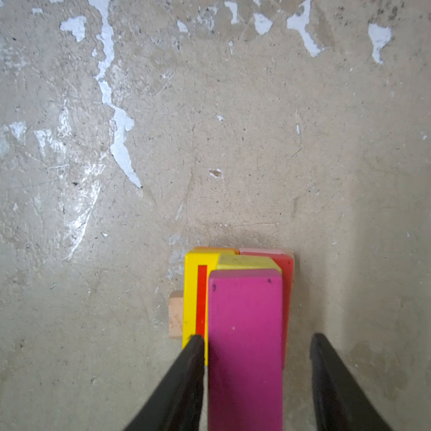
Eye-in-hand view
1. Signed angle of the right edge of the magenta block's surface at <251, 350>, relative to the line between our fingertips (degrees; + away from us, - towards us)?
5
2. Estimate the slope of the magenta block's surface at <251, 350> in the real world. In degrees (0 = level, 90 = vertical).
5 degrees
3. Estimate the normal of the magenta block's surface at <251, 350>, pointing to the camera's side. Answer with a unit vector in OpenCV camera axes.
x=-0.06, y=-0.03, z=-1.00
